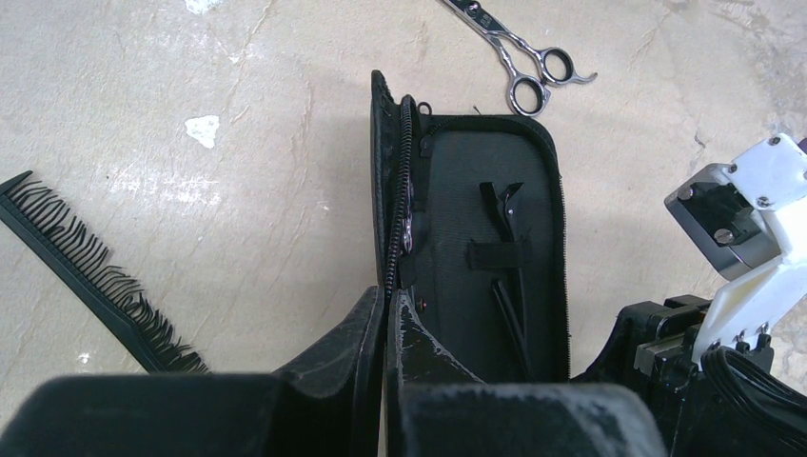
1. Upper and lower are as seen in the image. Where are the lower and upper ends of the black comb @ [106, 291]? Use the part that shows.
[192, 383] and [2, 182]
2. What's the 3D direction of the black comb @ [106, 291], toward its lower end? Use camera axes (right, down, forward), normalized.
(0.60, 0.79, 0.15)
